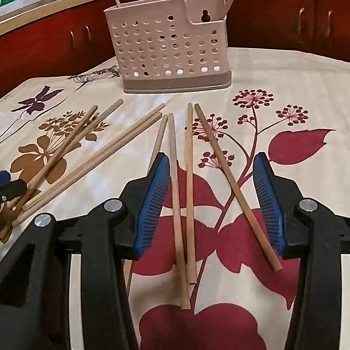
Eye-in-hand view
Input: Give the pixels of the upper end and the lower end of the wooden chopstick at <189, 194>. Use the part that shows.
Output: <188, 103> and <192, 284>
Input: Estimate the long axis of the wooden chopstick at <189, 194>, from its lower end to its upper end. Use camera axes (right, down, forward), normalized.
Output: [0.04, -0.73, 0.68]
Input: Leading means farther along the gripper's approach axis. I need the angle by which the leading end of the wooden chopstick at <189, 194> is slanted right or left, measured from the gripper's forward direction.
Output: 5° left.
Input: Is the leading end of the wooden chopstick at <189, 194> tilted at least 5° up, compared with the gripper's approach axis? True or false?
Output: True.
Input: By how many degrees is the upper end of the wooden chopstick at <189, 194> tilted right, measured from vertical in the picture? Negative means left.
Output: -1
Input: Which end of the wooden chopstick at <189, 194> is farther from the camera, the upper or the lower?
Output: Upper.
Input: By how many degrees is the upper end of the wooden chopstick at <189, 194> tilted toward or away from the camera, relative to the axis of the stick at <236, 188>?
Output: 0°.
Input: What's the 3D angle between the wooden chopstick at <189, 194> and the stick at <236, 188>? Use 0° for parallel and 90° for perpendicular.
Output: 12°.
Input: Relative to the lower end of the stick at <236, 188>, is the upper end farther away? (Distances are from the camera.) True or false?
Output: True.
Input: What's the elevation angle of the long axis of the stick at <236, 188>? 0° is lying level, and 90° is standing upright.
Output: 0°.
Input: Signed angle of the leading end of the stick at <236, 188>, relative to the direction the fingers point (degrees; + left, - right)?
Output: 17
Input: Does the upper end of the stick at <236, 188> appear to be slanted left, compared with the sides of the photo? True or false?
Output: True.
